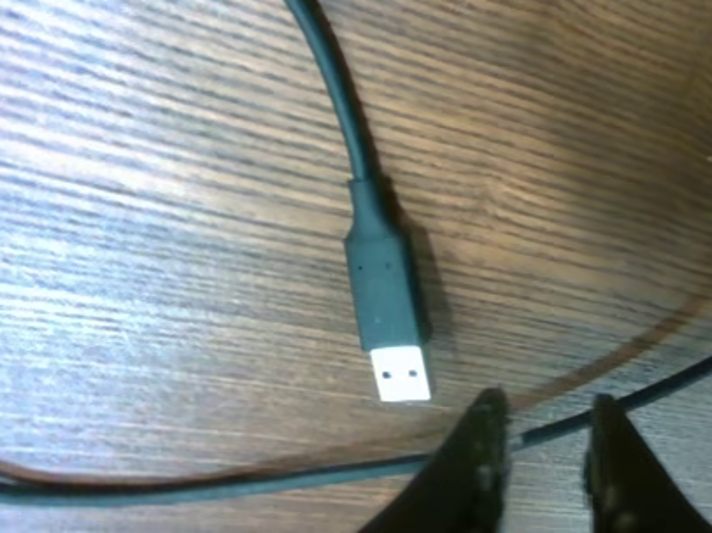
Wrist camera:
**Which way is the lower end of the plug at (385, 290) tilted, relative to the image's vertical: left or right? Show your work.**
Ends: lower (407, 404); upper (363, 179)
Result: right

